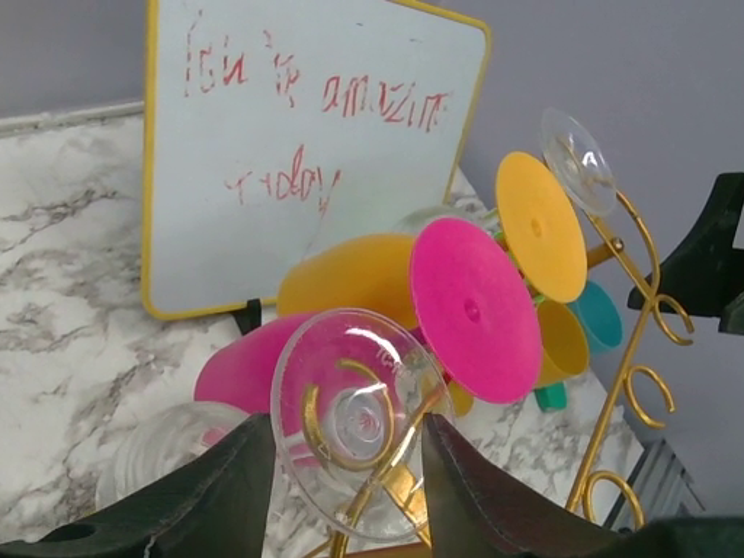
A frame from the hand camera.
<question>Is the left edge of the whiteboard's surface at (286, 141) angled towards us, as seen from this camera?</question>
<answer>yes</answer>
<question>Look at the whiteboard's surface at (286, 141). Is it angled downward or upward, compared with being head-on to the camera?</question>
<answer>down</answer>
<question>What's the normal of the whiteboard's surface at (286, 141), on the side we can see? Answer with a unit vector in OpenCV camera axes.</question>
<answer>x=0.64, y=0.42, z=-0.64</answer>
